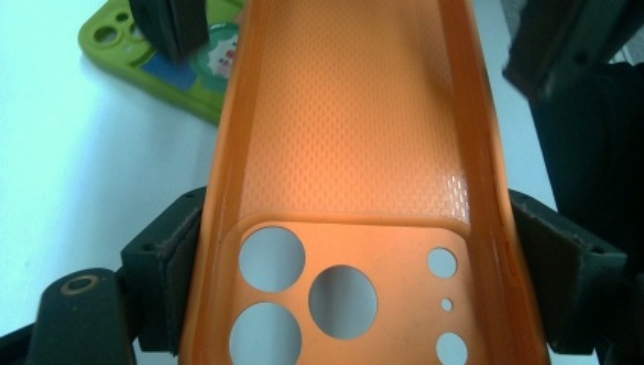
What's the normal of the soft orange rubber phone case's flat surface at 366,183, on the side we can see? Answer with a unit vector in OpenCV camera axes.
[0.05, -0.43, -0.90]
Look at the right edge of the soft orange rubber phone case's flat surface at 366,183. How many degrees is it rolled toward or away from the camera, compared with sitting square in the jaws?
3° away
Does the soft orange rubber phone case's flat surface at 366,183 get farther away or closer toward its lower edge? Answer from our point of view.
Closer
